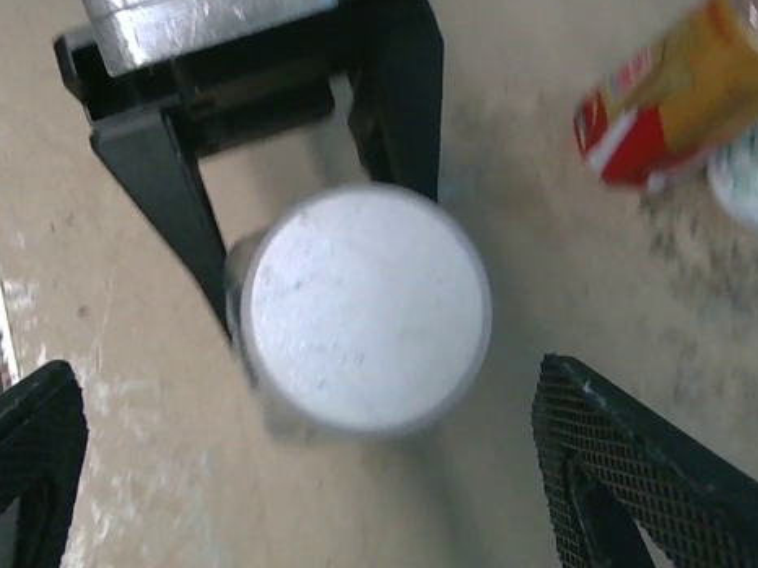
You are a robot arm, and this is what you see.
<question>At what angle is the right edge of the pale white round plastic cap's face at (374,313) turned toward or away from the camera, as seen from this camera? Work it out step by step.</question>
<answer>Normal (right, down, forward): [0.12, -0.05, -0.99]
Result: Away from the camera by 7°</answer>
